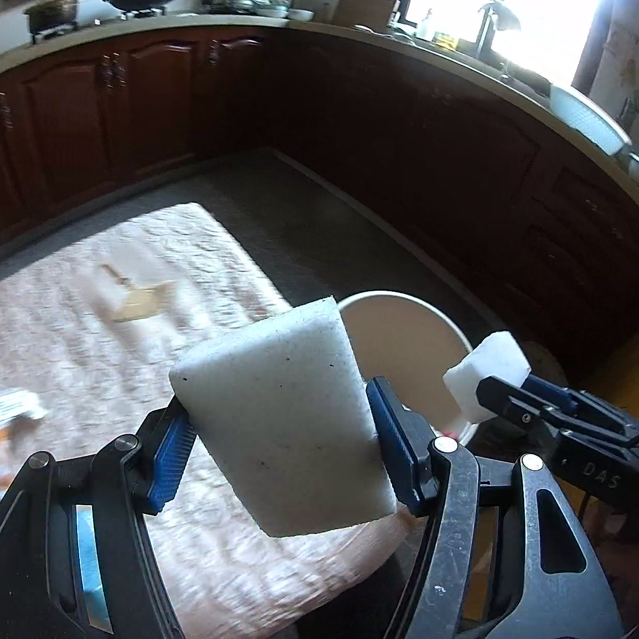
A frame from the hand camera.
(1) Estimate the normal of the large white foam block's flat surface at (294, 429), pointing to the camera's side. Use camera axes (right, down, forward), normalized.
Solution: (-0.02, 0.24, -0.97)
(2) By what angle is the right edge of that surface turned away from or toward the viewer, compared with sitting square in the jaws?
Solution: 8 degrees toward
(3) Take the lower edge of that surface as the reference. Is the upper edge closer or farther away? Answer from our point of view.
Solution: closer
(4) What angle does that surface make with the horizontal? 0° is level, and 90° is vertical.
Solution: 51 degrees
